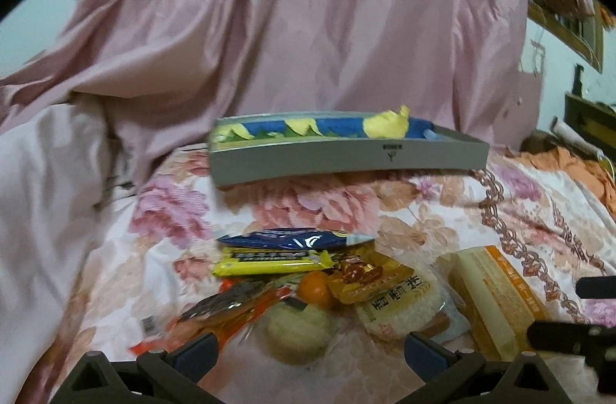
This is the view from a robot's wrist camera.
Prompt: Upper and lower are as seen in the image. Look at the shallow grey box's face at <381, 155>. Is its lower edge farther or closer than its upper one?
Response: farther

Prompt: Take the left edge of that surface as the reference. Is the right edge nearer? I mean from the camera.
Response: no

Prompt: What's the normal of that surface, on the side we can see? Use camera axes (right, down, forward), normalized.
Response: [0.29, 0.52, -0.80]

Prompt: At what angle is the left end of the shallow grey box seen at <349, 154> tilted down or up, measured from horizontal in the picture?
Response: down by 3°

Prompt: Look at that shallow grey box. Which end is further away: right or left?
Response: the right end

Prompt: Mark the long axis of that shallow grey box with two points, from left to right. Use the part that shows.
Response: <210, 171> and <489, 156>

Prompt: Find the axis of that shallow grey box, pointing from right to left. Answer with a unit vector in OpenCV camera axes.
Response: [-0.95, 0.13, -0.27]

